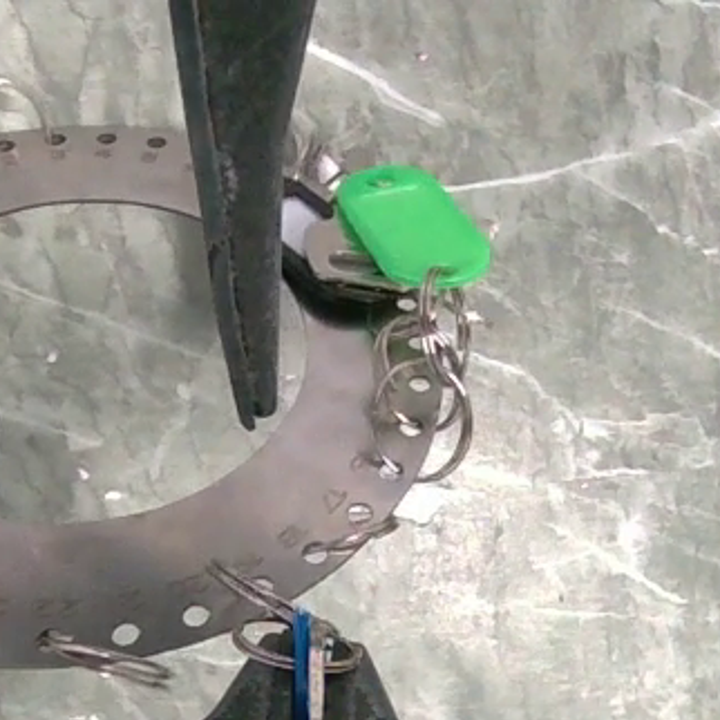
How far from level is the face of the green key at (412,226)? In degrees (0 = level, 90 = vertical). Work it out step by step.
Normal (right, down, forward): [0.12, -0.62, -0.77]
Up: [0.25, 0.01, -0.97]
Result: 39 degrees

